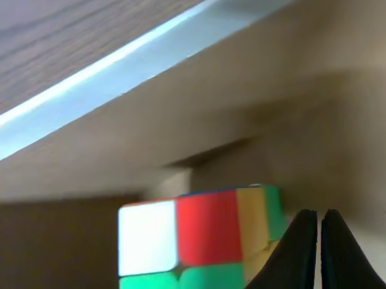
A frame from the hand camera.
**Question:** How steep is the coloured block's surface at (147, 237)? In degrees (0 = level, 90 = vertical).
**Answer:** 4°

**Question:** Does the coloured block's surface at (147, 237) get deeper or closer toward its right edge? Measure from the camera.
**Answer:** Closer

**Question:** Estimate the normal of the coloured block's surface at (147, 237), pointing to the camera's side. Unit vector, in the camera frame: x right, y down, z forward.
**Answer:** x=-0.49, y=-0.14, z=-0.86

